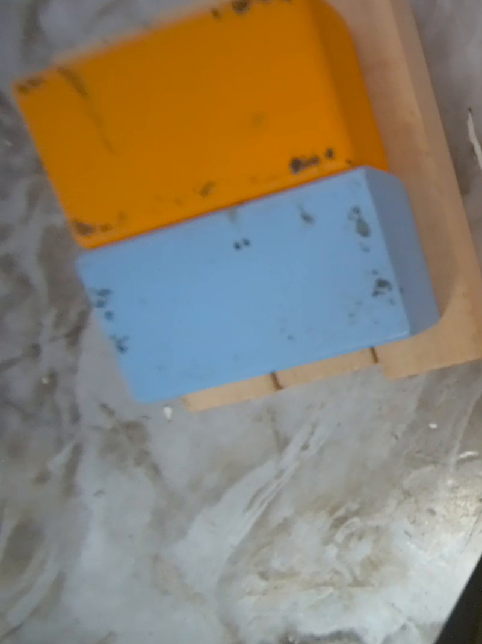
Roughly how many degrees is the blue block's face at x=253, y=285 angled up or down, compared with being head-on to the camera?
down by 8°
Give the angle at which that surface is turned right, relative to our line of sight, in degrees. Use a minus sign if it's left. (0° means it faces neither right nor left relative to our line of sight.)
-41
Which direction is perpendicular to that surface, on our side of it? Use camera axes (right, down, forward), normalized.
[-0.66, 0.17, -0.73]
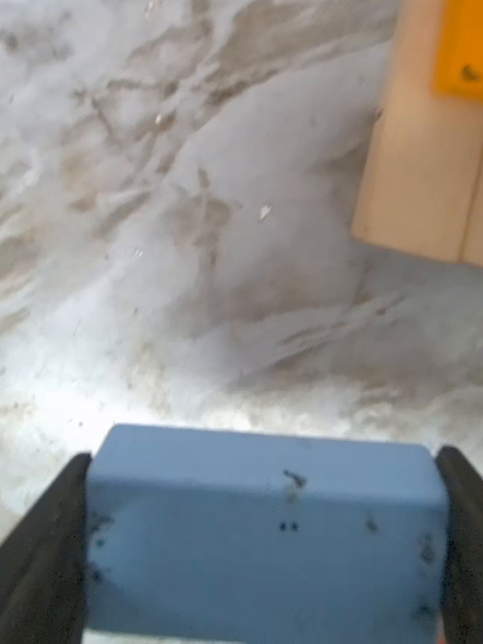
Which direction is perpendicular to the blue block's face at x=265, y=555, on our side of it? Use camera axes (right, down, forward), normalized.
[-0.05, 0.26, -0.96]
